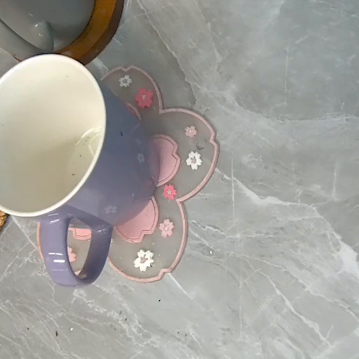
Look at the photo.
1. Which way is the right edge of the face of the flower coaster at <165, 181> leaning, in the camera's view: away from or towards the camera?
Towards the camera
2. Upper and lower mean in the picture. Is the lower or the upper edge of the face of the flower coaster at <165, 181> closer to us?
The lower edge
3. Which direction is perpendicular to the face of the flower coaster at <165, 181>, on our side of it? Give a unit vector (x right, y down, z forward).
x=-0.34, y=-0.23, z=-0.91
